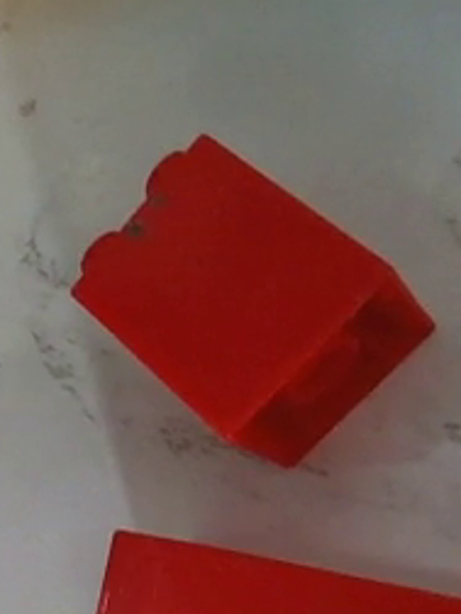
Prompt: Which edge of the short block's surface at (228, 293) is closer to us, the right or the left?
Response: Right

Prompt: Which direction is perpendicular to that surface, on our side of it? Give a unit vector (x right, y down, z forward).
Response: (-0.33, -0.28, -0.90)

